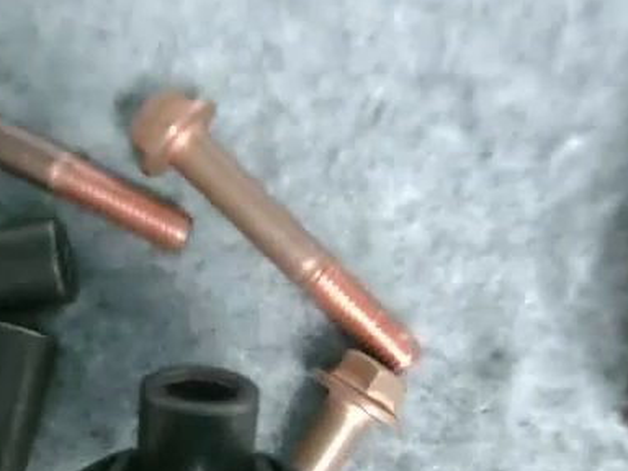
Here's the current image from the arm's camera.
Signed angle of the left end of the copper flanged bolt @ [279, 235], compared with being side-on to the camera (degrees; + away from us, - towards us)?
2
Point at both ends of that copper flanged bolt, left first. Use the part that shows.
[143, 104] and [412, 362]
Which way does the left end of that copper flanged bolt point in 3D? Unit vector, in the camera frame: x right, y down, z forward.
x=-0.72, y=-0.69, z=0.00
